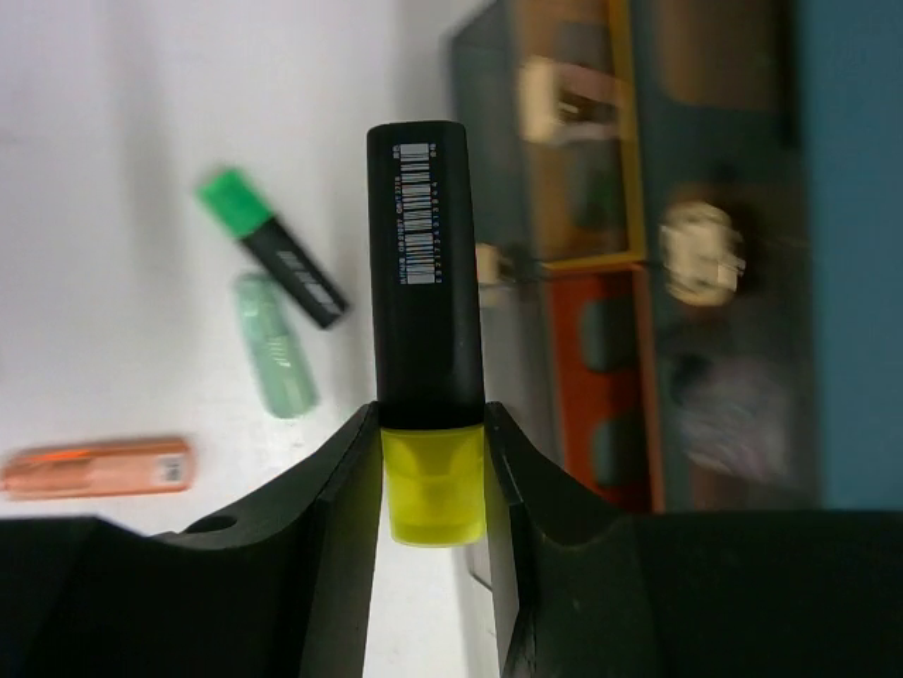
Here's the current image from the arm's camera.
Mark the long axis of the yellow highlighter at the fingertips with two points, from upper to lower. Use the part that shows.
412,122 and 441,545
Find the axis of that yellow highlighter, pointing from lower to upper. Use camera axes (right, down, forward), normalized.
(-0.07, -1.00, 0.04)
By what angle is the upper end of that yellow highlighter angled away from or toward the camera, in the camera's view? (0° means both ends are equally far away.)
away from the camera by 3 degrees
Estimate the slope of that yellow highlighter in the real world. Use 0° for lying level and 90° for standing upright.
6 degrees
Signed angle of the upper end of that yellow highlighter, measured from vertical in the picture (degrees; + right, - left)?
-4
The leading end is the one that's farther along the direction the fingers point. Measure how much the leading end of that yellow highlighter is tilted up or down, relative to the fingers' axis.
up by 38 degrees
